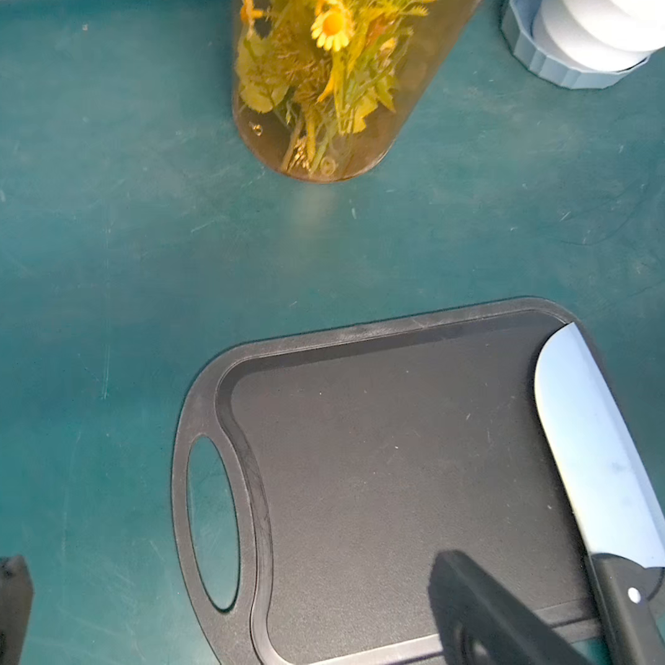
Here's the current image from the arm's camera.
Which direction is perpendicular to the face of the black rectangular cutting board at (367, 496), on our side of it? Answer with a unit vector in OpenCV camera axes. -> (0.26, -0.27, -0.93)
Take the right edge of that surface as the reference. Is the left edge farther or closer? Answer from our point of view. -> Closer
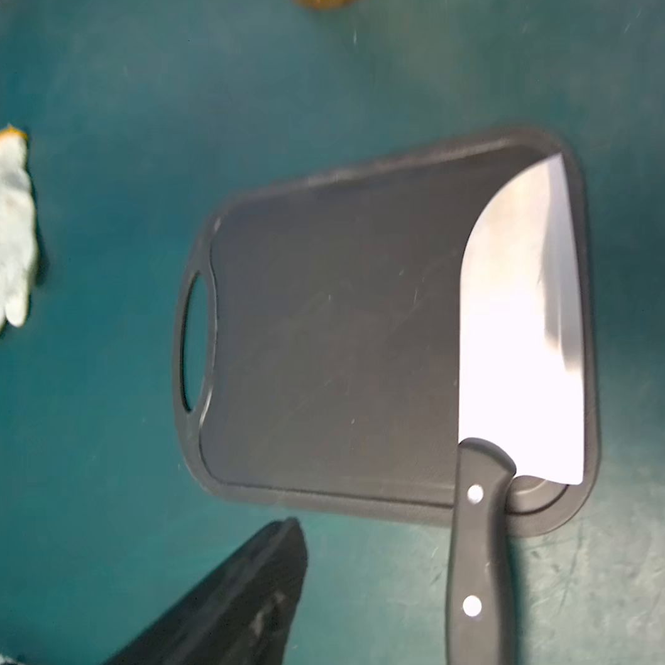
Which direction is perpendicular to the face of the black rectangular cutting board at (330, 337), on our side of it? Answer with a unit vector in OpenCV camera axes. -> (-0.65, -0.10, -0.75)
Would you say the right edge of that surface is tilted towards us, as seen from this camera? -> Yes
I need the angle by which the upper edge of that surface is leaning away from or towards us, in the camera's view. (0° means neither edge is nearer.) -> 7 degrees away from us
